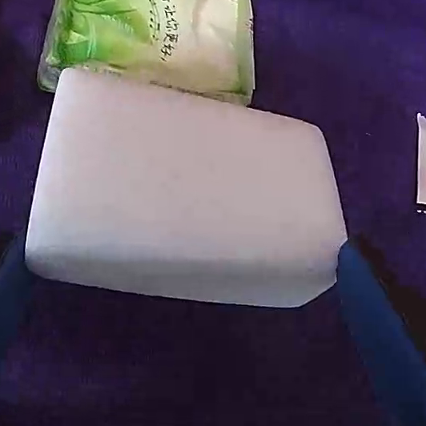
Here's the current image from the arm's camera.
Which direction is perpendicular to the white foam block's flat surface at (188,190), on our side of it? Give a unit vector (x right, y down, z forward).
[0.31, -0.43, -0.85]
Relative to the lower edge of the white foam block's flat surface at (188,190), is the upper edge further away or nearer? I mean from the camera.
further away
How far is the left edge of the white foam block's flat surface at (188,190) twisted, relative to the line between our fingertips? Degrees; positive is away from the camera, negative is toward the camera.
-14
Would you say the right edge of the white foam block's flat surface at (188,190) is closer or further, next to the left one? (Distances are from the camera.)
further
